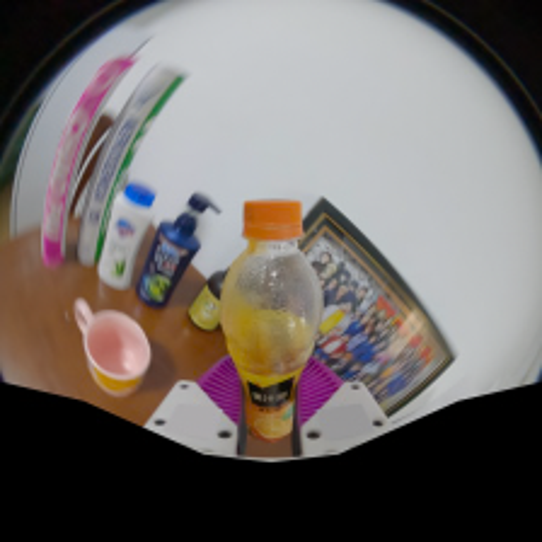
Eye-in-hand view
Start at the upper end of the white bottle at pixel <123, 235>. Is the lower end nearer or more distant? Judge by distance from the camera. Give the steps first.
Ends: lower <112, 287>; upper <141, 185>
Axis, upper to lower (right, down, forward): x=-0.59, y=0.71, z=0.39
Result: more distant
